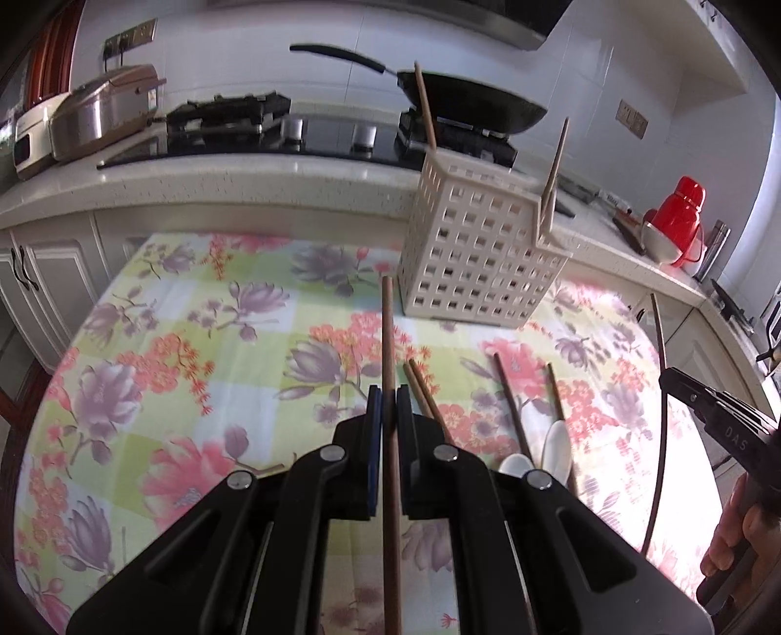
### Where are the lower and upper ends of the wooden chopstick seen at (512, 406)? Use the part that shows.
(527, 459) and (495, 353)

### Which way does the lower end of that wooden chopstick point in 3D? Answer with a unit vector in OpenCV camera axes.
[0.06, 0.69, -0.72]

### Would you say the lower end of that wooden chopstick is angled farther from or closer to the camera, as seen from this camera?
closer

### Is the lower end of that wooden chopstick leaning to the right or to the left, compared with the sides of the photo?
right

